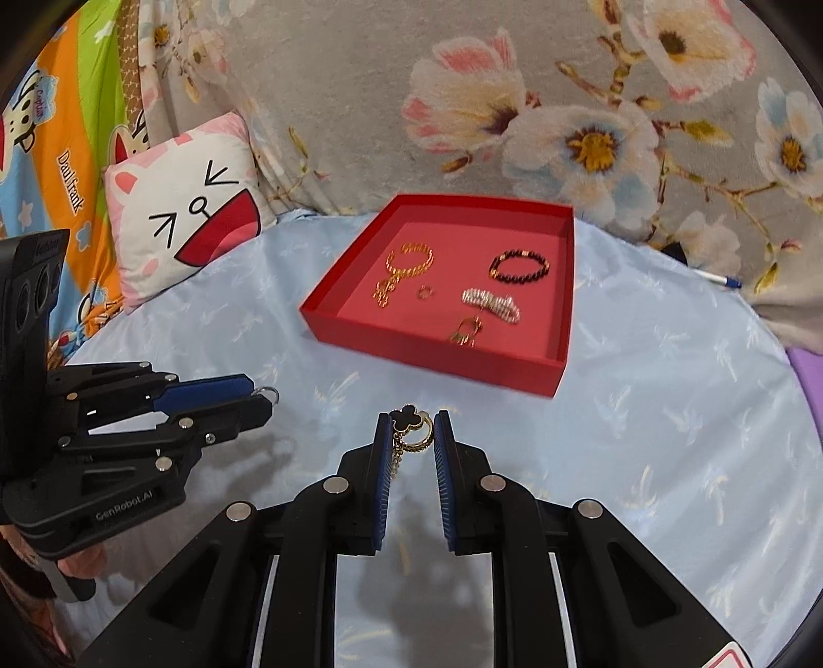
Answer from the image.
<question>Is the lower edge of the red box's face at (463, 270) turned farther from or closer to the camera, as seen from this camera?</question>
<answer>Closer to the camera.</answer>
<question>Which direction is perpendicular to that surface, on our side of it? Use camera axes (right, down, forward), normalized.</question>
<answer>(-0.19, -0.63, -0.75)</answer>
